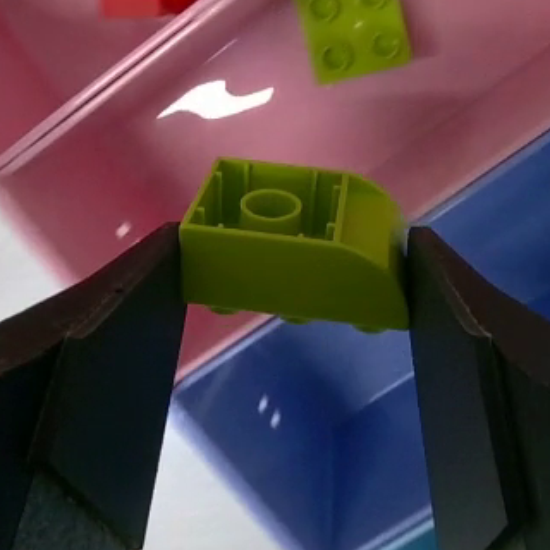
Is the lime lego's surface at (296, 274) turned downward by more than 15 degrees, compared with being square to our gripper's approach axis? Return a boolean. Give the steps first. Normal (right, down, forward): x=-0.19, y=0.59, z=-0.79
Fingers: x=0.05, y=-0.87, z=0.50
Result: false
